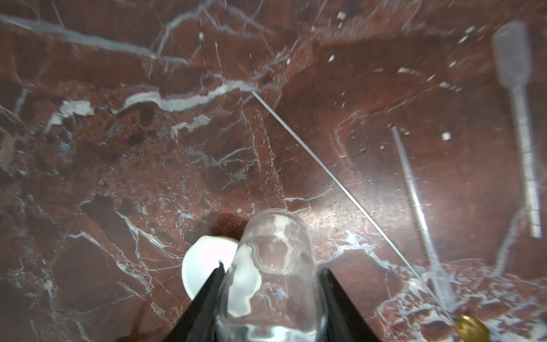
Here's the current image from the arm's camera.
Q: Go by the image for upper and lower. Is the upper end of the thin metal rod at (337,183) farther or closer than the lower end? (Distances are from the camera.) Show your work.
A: Ends: upper (253,89); lower (459,320)
Axis, lower to upper (right, down, forward): x=-0.70, y=-0.71, z=-0.08
Result: Closer.
